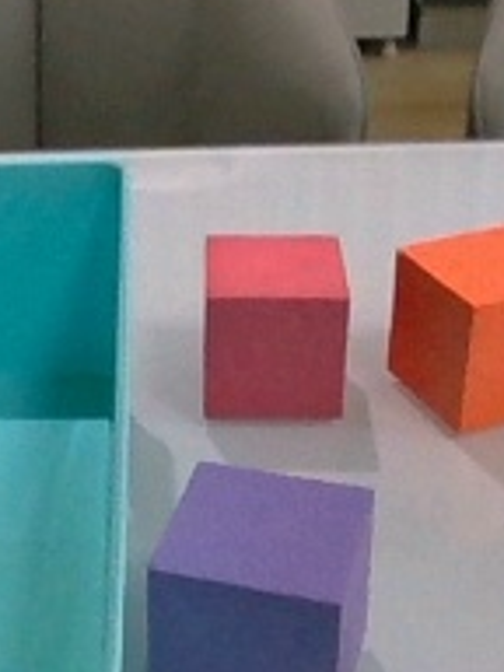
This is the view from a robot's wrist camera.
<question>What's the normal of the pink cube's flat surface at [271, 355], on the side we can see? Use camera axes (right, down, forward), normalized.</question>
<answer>(0.04, 0.52, -0.85)</answer>
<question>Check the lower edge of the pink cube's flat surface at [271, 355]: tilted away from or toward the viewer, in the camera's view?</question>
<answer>away</answer>
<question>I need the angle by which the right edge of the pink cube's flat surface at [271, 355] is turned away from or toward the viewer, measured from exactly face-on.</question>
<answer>away by 4 deg</answer>
